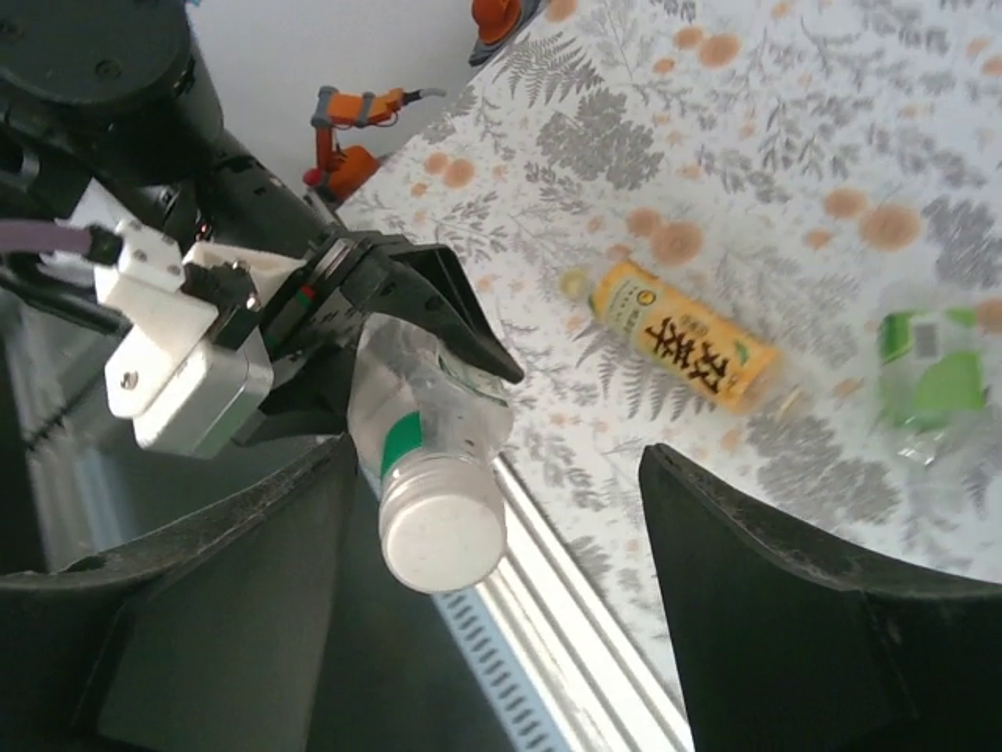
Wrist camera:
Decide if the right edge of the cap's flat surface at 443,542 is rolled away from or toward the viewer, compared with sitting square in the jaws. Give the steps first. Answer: Normal (right, down, forward): (0.13, 0.32, -0.94)
Line between the fingertips: (1.00, 0.00, -0.01)
Result: Away
